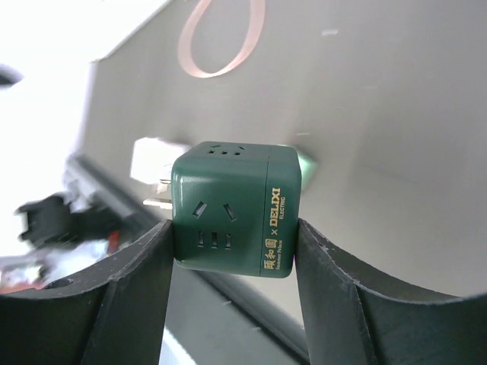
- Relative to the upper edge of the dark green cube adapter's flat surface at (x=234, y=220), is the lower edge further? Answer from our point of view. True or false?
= true
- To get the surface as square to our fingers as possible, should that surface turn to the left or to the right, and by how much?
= turn it 11 deg to the right
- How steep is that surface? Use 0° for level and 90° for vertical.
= 36 deg
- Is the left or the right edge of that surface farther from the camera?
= the left edge
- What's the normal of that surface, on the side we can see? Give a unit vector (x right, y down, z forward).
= x=-0.14, y=0.23, z=-0.96
